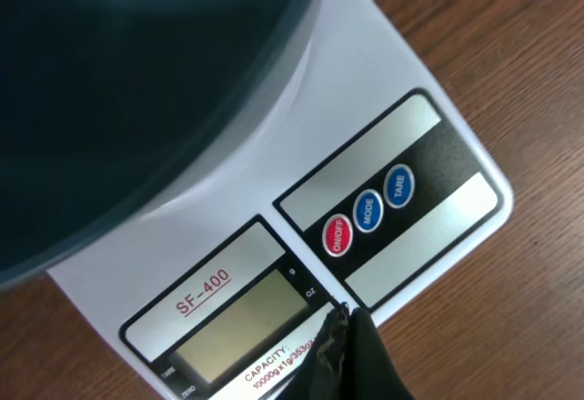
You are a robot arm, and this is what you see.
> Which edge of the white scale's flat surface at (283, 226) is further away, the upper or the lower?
the lower edge
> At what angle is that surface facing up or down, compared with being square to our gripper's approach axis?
21° up
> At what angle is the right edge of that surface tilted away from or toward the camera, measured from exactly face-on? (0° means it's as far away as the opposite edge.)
7° toward the camera
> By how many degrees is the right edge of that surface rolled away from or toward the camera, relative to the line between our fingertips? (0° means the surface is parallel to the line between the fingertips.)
4° away from the camera
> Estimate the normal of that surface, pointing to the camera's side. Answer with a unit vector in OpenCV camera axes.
(-0.10, 0.10, -0.99)
